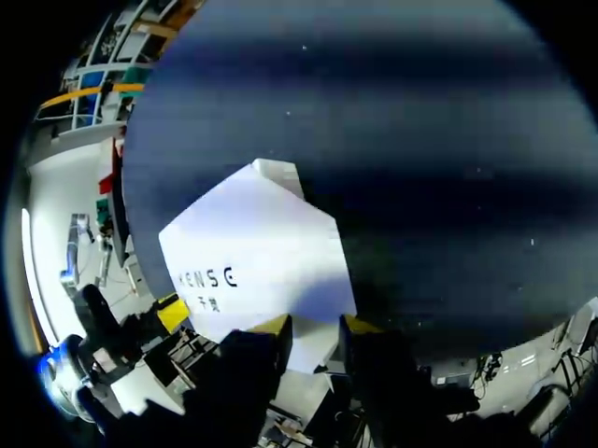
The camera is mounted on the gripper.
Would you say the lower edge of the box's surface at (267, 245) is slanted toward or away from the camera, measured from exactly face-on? away from the camera
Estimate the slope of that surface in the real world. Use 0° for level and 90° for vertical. 3°
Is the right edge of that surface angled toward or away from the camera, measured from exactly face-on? toward the camera
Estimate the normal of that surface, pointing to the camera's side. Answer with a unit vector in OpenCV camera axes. [-0.47, 0.17, -0.87]
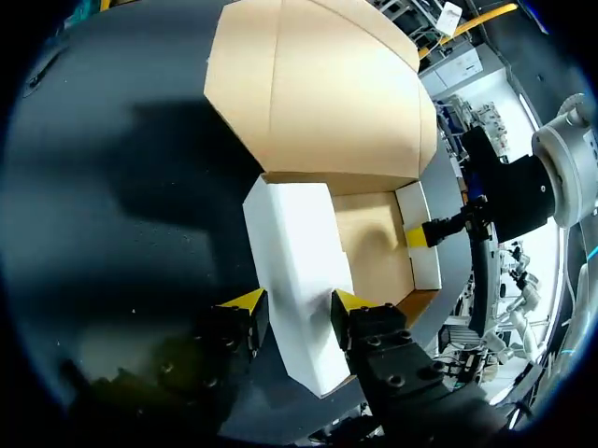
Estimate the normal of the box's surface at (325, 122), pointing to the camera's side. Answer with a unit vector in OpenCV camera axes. [0.53, 0.25, -0.81]
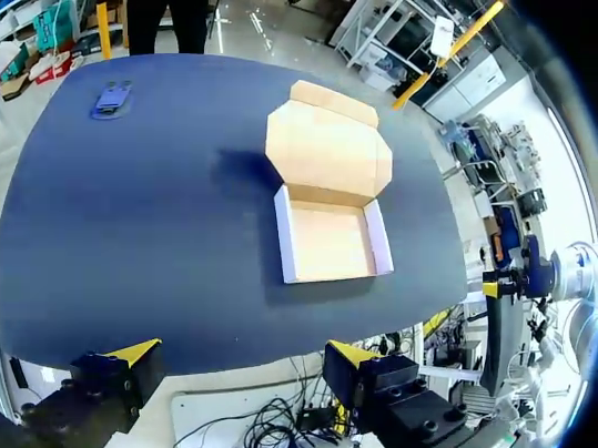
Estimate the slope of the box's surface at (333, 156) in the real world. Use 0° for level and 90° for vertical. 28°
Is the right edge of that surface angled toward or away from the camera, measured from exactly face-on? away from the camera
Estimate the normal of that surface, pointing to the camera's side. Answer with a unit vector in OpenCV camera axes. [0.46, 0.13, -0.88]
